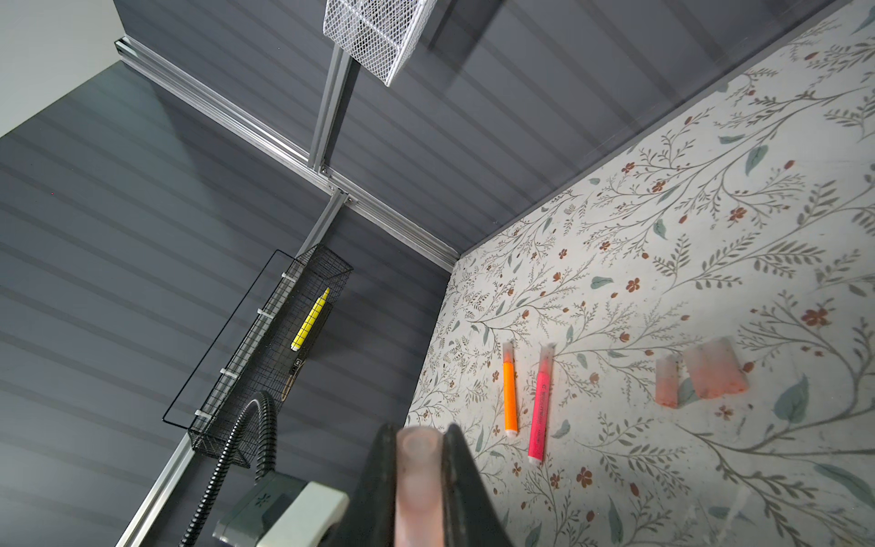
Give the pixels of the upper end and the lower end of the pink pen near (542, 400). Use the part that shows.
(548, 344) and (535, 462)
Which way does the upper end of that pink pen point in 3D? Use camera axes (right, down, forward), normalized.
(0.29, -0.82, 0.50)
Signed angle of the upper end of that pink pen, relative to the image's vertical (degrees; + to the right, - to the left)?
6
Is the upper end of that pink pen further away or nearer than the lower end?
further away
